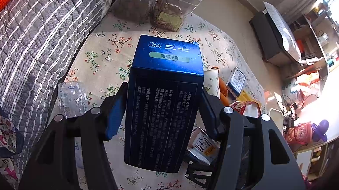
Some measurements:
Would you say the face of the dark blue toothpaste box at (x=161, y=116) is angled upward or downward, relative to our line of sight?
down

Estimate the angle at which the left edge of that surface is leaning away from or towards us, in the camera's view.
1 deg towards

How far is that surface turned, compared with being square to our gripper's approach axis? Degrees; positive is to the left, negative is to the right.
0

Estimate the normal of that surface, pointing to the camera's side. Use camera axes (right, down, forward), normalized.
[0.07, 0.34, -0.94]

